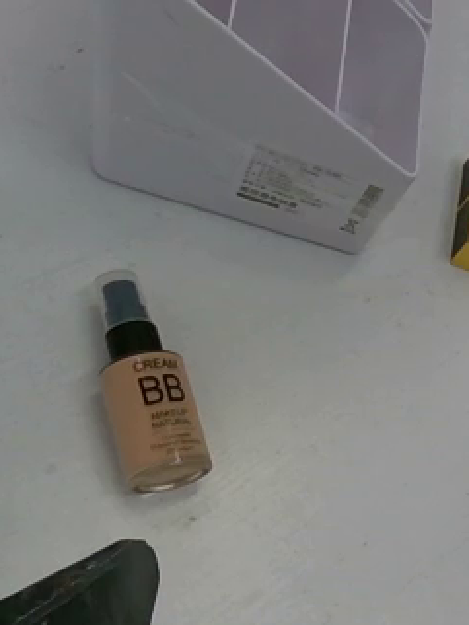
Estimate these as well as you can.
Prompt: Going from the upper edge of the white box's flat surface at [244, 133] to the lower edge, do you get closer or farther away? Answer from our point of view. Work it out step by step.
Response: Normal (right, down, forward): x=-0.15, y=0.87, z=-0.47
Result: farther away

